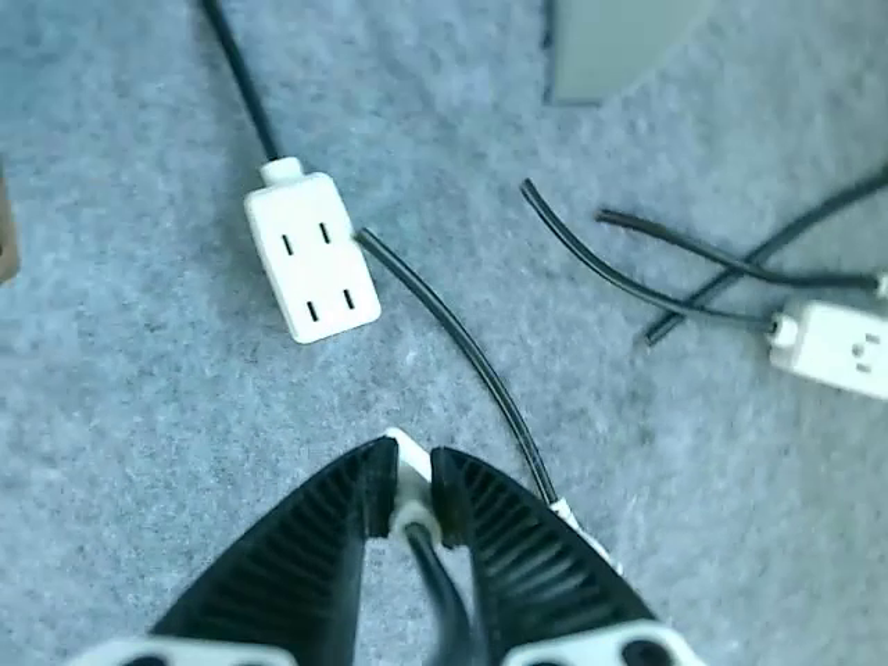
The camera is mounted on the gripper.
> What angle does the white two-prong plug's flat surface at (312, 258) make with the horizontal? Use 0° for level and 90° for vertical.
5°
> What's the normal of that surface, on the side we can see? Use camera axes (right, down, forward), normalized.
[0.20, 0.09, -0.98]
